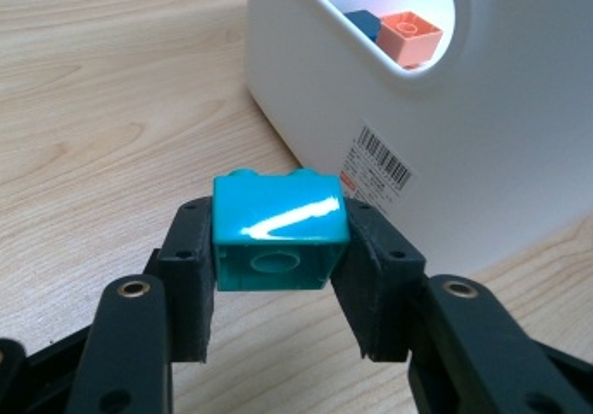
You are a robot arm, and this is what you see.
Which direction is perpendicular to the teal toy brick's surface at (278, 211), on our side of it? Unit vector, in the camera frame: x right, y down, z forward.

(0.14, -0.49, -0.86)

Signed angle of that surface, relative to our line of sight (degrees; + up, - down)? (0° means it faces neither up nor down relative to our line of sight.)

29

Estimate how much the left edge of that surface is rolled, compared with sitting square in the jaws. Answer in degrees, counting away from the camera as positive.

0

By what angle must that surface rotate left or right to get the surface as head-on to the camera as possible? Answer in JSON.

{"turn": "left", "degrees": 7}

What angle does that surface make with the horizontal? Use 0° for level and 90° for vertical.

6 degrees.

